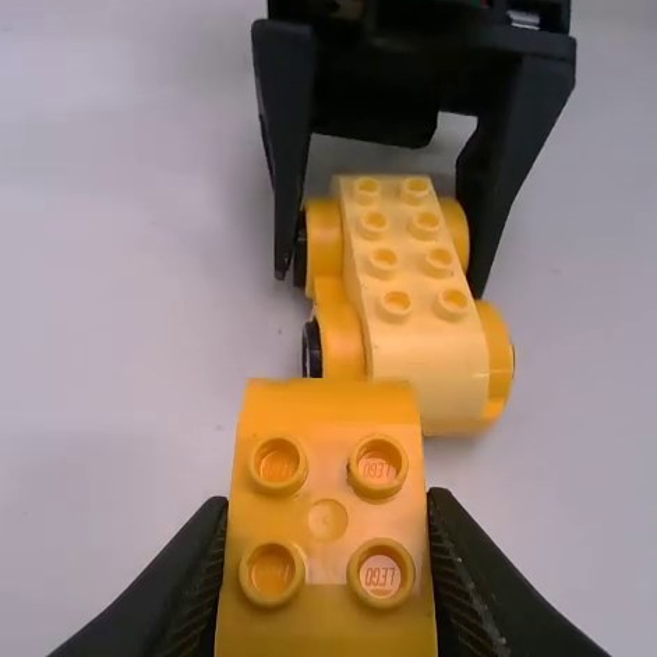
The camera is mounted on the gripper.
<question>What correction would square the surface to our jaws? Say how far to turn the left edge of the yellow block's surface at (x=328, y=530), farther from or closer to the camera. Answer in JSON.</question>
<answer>{"turn": "farther", "degrees": 1}</answer>
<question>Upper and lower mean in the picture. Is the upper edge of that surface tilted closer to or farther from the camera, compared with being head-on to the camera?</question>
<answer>Farther.</answer>
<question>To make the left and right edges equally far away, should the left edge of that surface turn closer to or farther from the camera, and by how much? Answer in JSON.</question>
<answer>{"turn": "farther", "degrees": 1}</answer>
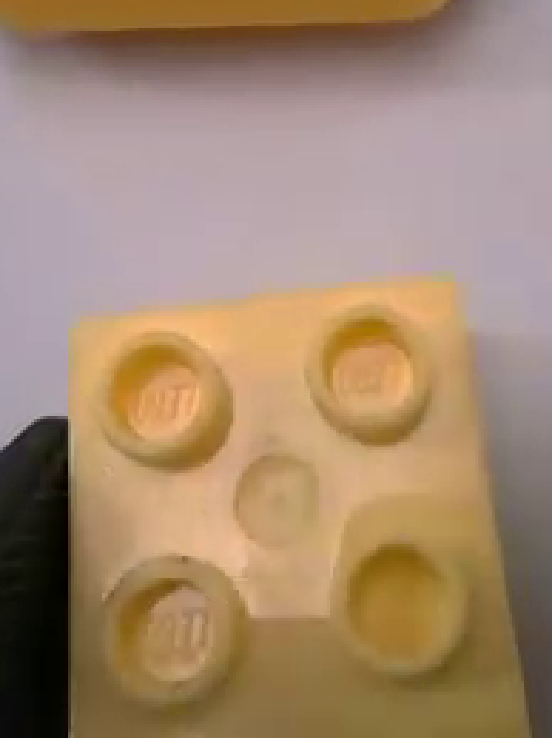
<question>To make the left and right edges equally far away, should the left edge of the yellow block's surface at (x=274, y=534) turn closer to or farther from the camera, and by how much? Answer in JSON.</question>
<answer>{"turn": "closer", "degrees": 4}</answer>
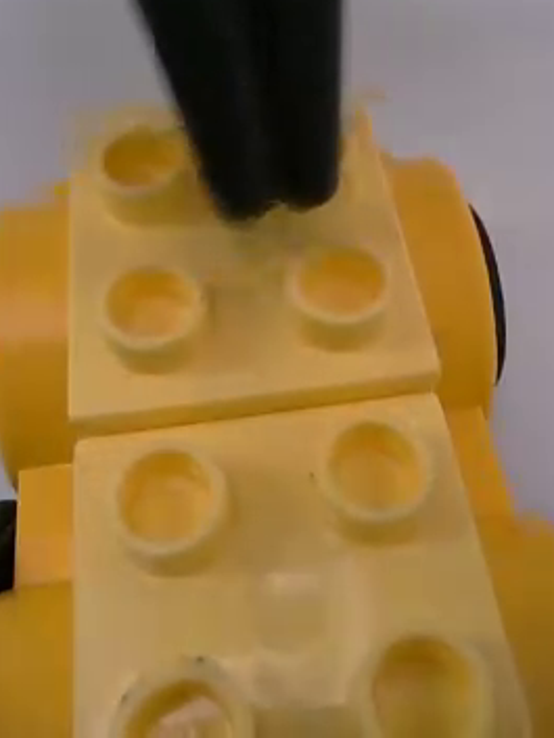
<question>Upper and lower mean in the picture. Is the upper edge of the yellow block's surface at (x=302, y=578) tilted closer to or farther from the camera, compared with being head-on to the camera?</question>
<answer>Farther.</answer>
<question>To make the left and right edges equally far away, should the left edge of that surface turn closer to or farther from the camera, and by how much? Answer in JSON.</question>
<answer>{"turn": "closer", "degrees": 1}</answer>
